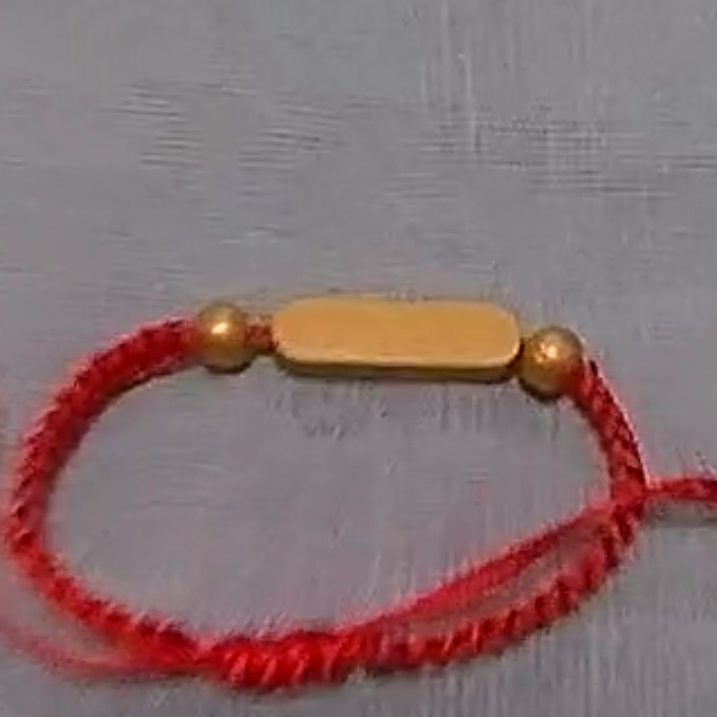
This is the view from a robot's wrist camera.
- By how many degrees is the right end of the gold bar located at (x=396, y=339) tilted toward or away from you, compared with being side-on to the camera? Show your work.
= Ends: right (x=522, y=343); left (x=270, y=334)
Axis, left to right (right, down, forward): x=1.00, y=0.04, z=0.03
Result: away by 3°
